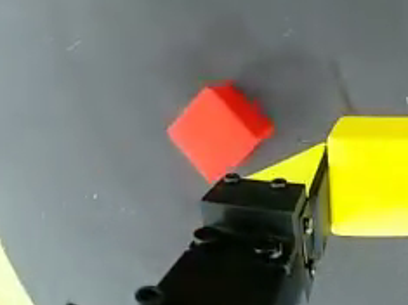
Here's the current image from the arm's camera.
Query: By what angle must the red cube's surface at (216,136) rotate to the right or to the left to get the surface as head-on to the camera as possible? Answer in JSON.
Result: {"turn": "right", "degrees": 21}
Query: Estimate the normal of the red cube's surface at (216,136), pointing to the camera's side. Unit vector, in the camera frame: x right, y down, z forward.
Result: (-0.38, 0.26, -0.89)
